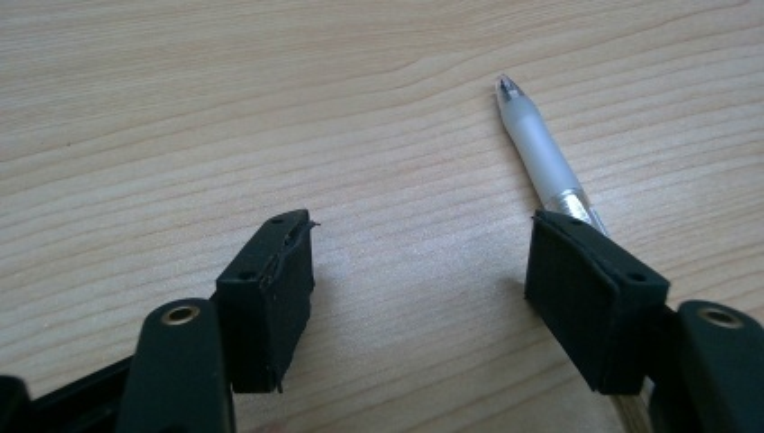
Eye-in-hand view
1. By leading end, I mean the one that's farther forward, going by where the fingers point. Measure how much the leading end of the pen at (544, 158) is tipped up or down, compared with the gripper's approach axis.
41° up
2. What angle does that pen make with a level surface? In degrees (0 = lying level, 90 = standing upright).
2°
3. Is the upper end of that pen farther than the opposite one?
Yes
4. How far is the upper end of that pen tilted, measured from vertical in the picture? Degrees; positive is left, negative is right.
31
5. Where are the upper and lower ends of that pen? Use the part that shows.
(497, 78) and (593, 241)
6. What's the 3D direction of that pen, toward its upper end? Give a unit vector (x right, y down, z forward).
(-0.24, -0.83, 0.51)
